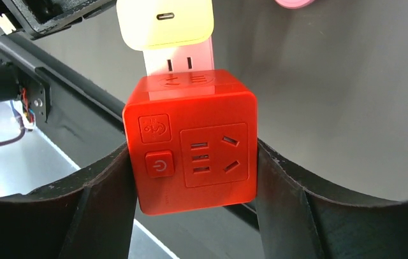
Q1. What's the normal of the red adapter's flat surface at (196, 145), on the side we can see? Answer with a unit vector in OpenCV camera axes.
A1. (0.08, 0.33, -0.94)

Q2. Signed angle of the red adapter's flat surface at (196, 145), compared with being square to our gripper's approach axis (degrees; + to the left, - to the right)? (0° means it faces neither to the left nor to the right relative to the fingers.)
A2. -5

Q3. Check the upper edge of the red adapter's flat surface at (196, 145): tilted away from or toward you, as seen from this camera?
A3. toward

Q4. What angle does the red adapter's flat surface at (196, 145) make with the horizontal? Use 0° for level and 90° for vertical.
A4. 39°

